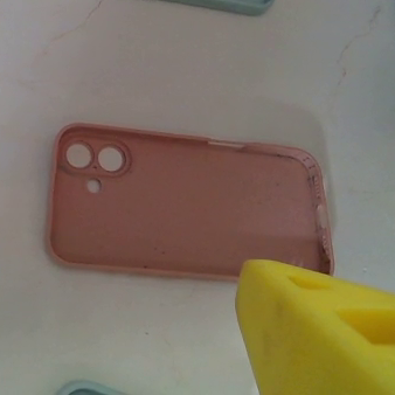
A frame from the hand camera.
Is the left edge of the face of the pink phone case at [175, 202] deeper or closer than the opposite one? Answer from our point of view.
Closer
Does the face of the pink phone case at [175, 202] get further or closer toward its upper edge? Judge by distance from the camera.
Further
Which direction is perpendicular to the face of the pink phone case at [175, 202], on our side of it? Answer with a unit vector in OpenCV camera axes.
(0.36, -0.24, -0.90)
